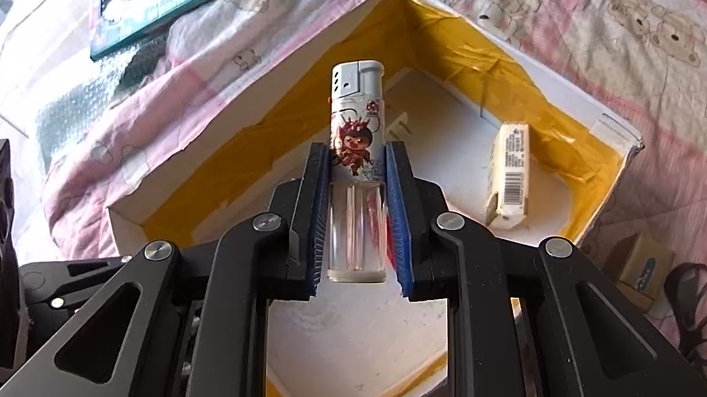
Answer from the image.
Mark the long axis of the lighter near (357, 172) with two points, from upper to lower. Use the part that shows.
(357, 60) and (357, 282)

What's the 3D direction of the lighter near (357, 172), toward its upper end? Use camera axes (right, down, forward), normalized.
(0.00, -0.98, 0.18)

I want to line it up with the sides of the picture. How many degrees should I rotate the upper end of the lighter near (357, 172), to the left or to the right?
0°

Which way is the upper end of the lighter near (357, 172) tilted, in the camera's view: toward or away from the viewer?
away

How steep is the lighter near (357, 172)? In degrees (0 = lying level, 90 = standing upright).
6°

